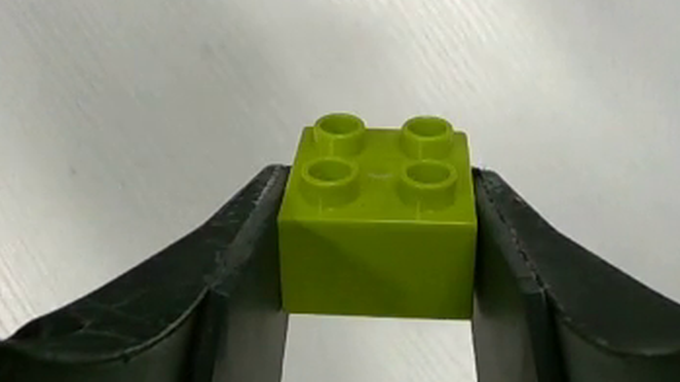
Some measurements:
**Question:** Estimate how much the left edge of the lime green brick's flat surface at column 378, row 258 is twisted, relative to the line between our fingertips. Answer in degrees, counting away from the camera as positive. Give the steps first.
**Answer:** Normal (right, down, forward): x=-0.09, y=0.54, z=-0.84
Line between the fingertips: x=1.00, y=0.00, z=-0.07
Result: 2

